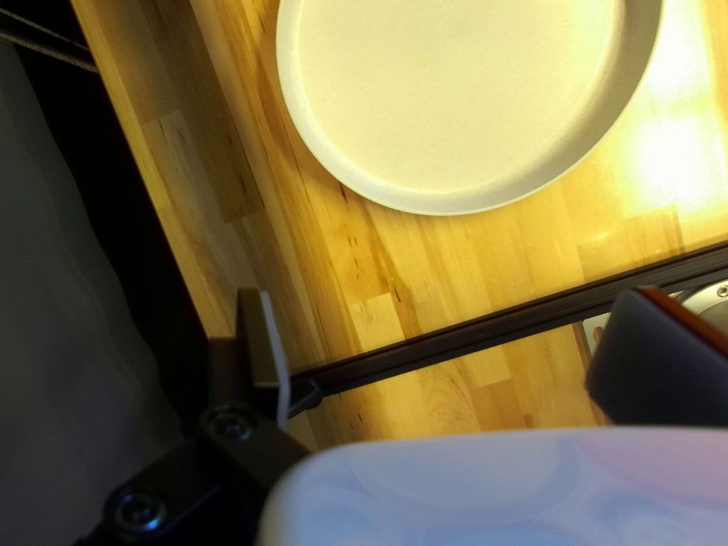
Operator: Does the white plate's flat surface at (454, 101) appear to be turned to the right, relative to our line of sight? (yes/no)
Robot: yes
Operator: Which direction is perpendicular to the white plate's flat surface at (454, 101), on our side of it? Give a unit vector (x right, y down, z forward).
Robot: (0.14, 0.20, -0.97)
